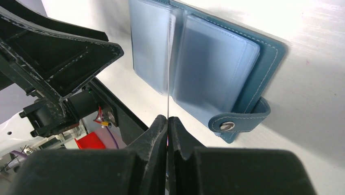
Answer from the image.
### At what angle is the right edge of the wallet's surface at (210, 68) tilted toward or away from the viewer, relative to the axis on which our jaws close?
44 deg toward the viewer

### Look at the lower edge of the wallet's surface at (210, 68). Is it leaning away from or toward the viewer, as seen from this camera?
Away from the viewer

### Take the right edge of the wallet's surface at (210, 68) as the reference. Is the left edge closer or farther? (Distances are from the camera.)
Farther

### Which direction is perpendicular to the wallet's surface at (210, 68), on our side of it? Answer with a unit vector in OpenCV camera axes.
[-0.70, 0.43, -0.57]

